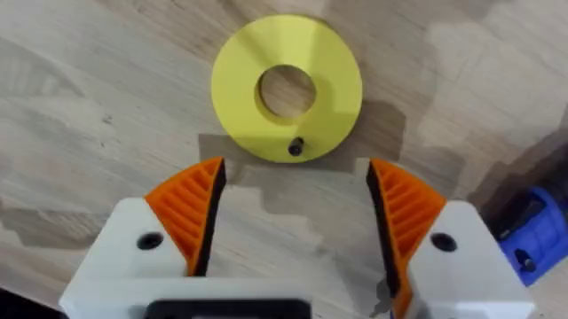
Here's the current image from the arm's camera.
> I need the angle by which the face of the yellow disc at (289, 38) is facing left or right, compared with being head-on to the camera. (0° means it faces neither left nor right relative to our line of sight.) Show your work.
Normal (right, down, forward): x=-0.10, y=0.46, z=-0.88
Result: left by 5 degrees
